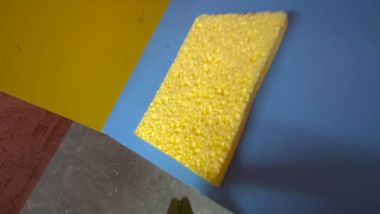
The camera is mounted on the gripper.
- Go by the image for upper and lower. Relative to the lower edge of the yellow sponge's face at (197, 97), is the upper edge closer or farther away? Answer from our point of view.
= Farther away
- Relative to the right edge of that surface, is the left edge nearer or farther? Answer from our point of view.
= Farther
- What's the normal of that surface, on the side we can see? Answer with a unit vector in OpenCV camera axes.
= x=-0.39, y=-0.41, z=-0.82
